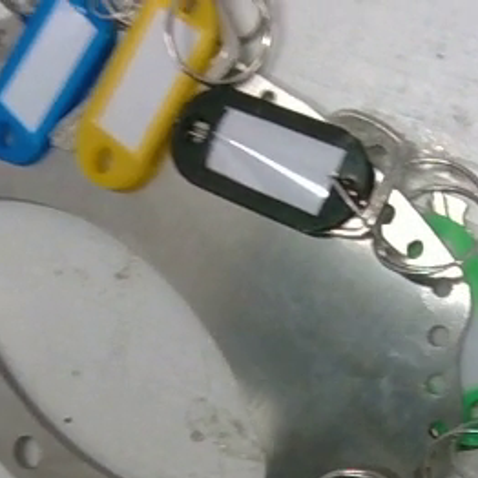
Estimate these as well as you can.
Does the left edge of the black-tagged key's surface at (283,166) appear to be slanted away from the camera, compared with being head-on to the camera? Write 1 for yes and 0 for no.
1

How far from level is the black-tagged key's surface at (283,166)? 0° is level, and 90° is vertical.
1 degree

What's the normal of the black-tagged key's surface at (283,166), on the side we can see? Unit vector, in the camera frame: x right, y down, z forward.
[-0.41, -0.12, -0.91]

